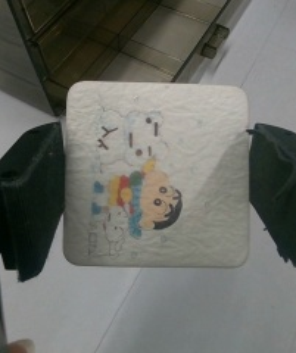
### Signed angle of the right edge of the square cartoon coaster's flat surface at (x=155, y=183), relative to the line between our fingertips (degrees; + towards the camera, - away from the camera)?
-1

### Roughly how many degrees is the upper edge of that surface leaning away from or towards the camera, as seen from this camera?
Away from the camera by 6°

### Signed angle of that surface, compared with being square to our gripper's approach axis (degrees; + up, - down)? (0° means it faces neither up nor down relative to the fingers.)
25

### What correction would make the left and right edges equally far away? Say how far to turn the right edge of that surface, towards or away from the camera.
Turn it towards the camera by 5°

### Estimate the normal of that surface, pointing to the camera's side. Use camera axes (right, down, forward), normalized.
(0.06, -0.12, -0.99)

